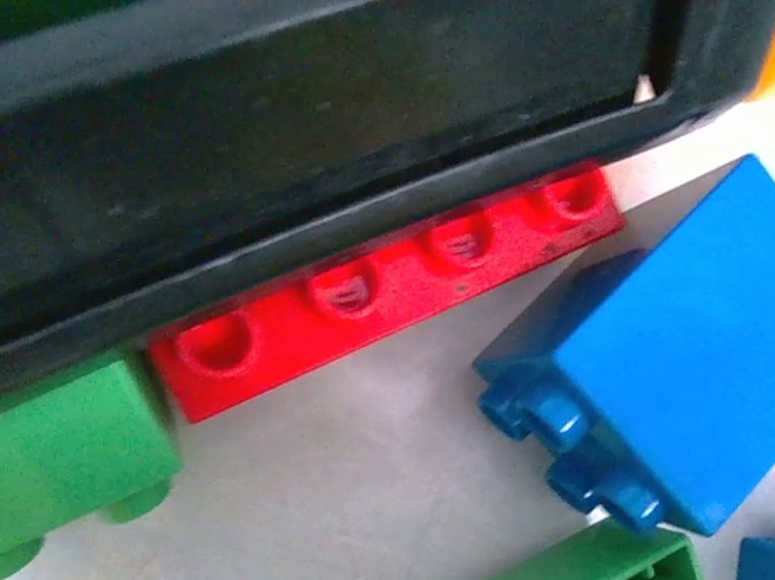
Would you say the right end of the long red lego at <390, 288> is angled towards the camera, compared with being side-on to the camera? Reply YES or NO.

NO

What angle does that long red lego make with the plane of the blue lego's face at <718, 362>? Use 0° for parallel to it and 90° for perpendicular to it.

1°

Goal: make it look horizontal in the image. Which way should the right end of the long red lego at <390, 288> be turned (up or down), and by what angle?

turn it 24° down

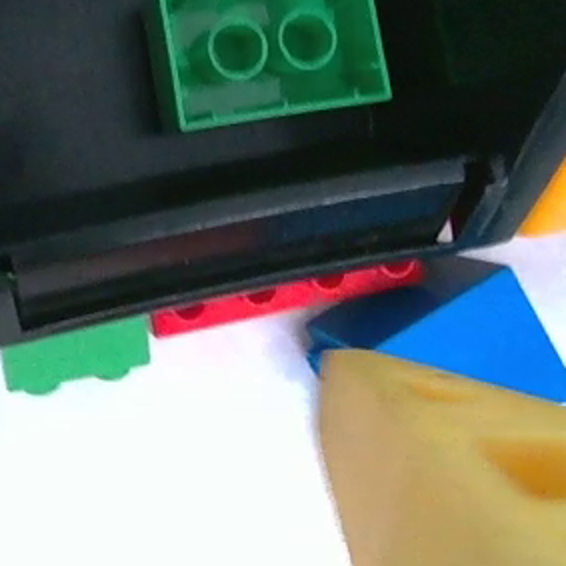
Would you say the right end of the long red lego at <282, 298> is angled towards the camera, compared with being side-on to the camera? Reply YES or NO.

NO

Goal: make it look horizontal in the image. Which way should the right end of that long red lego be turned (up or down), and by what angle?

turn it 12° down

